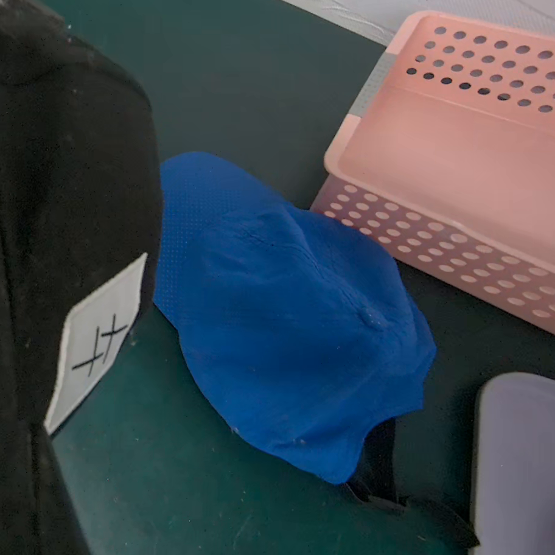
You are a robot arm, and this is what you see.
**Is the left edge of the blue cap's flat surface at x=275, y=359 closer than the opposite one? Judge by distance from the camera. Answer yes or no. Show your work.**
Normal (right, down, forward): [-0.29, -0.02, -0.96]
Result: no

